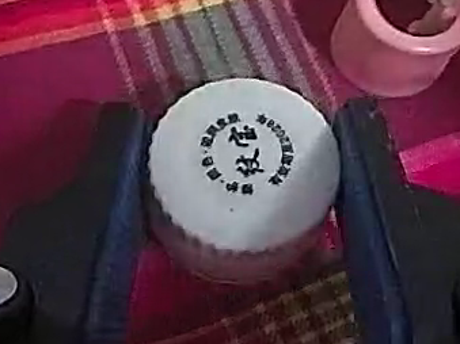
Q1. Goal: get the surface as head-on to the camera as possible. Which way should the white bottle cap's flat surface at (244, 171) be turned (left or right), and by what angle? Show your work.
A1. Normal (right, down, forward): (0.07, -0.32, -0.94)
Result: turn it left by 5 degrees

